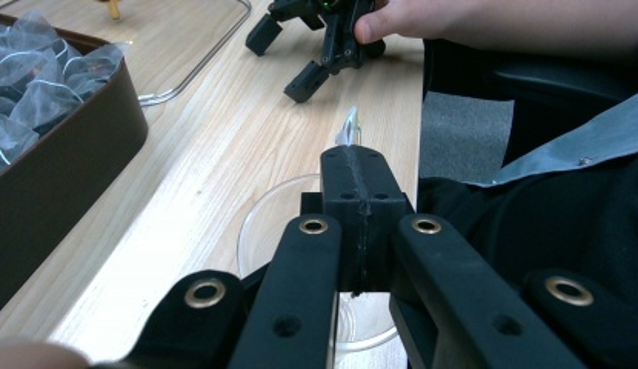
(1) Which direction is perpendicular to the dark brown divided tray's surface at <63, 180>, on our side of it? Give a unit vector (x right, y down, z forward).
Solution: (0.96, 0.26, -0.07)
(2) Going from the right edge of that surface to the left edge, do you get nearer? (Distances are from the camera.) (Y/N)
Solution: Y
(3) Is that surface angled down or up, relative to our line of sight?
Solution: Down.
